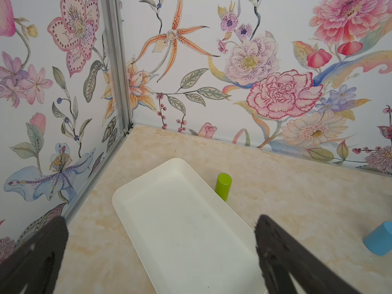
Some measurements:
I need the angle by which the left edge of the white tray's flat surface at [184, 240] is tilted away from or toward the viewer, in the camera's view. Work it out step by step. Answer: Normal (right, down, forward): (0.10, -0.74, -0.67)
Result: Toward by 5°
